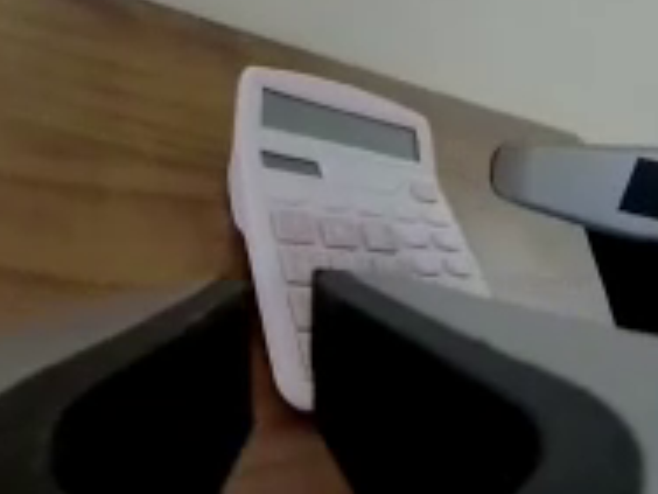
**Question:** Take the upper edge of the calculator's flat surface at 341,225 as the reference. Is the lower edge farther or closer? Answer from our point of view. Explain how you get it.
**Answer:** Normal (right, down, forward): x=0.51, y=-0.48, z=-0.71
Result: Closer

